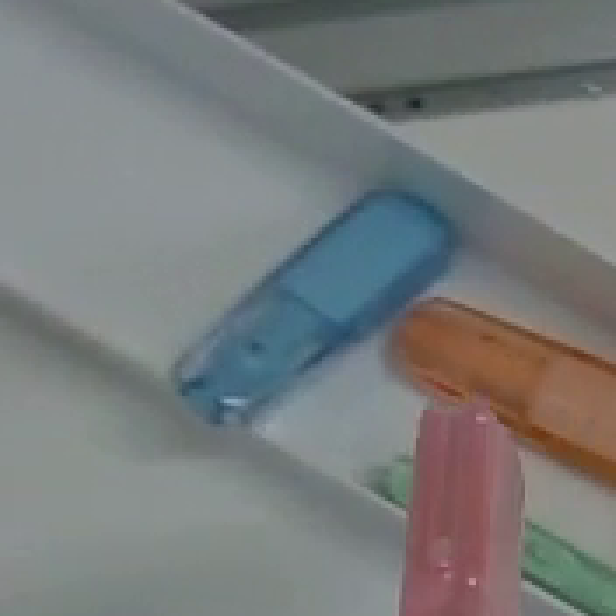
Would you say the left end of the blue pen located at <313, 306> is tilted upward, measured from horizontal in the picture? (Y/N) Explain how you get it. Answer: Ends: left <187, 402>; right <439, 211>
Result: N
